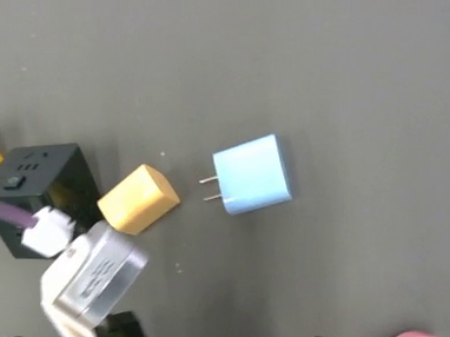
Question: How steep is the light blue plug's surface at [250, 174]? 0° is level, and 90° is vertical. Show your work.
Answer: Normal (right, down, forward): (-0.25, -0.24, -0.94)
Up: (-0.25, -0.23, -0.94)
Result: 1°

